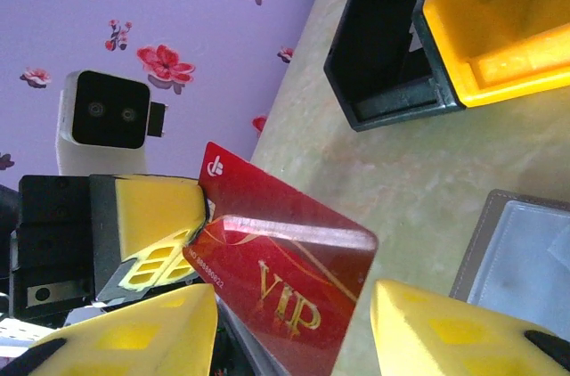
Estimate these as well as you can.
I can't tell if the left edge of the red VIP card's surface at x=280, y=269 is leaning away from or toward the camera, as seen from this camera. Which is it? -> Away
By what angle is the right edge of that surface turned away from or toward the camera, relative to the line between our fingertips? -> Toward by 43 degrees
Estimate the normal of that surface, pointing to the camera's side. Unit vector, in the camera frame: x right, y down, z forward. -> [-0.70, -0.02, -0.72]
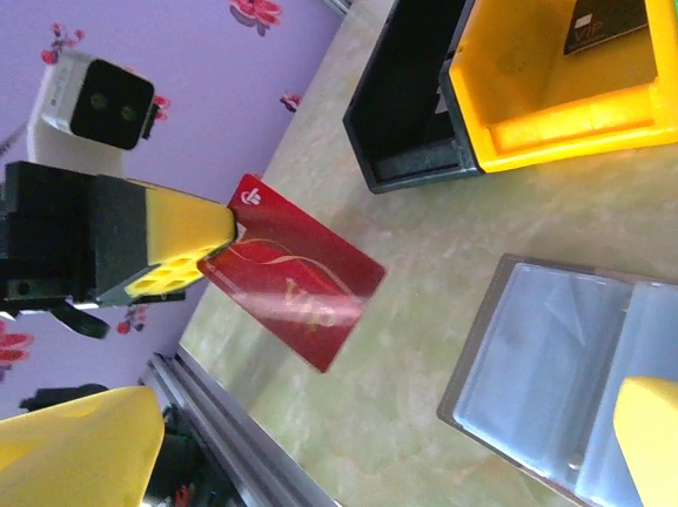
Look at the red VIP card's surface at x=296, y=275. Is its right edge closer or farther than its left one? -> Closer
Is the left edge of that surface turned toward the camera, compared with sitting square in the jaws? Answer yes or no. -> No
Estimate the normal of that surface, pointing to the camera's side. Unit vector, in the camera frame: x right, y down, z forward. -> [-0.44, -0.05, -0.90]
